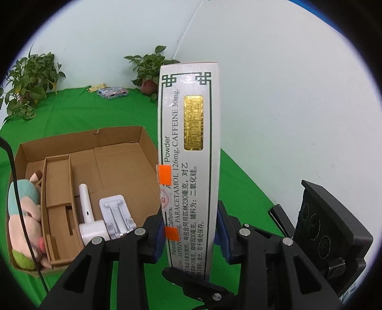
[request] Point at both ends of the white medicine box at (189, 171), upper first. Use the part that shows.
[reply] (189, 61) and (190, 281)
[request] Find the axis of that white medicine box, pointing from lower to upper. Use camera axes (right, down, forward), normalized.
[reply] x=0.00, y=-0.99, z=-0.14
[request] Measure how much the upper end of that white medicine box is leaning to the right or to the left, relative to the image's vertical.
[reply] 0°.
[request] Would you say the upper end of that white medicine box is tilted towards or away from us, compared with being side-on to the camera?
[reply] Towards us.
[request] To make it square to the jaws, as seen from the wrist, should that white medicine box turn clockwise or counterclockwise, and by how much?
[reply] 0°.
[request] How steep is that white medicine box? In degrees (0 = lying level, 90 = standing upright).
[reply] 55°.
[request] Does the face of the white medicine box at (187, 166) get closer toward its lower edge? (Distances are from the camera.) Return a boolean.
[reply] False
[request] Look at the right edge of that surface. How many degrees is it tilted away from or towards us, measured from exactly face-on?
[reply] Towards us by 9°.
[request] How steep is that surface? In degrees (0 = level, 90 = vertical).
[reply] 68°.
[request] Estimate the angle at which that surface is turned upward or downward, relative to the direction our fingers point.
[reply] Upward by 3°.
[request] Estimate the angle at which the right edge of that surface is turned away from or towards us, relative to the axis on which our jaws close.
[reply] Towards us by 7°.
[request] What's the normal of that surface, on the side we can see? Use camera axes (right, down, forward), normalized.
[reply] x=-0.13, y=0.14, z=-0.98
